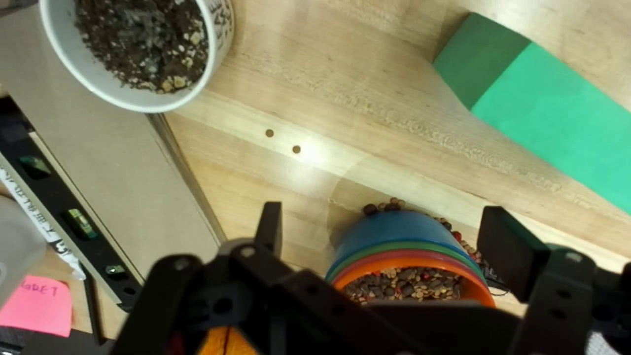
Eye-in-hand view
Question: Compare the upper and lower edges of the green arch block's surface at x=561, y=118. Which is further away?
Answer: The lower edge.

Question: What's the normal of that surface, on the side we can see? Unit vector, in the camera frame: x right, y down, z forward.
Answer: [-0.06, 0.56, -0.83]

